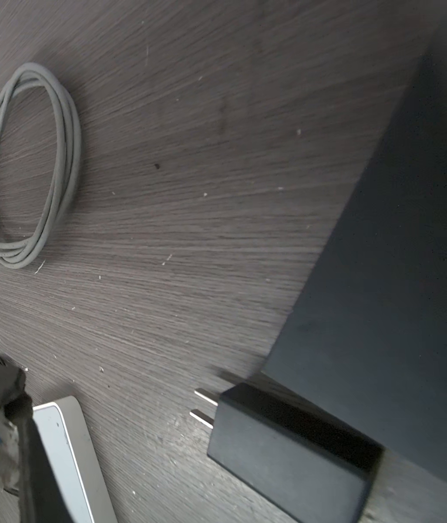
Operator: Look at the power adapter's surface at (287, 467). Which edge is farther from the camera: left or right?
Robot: Left
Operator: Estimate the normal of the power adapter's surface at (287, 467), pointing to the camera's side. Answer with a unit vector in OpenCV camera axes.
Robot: [-0.41, 0.02, -0.91]
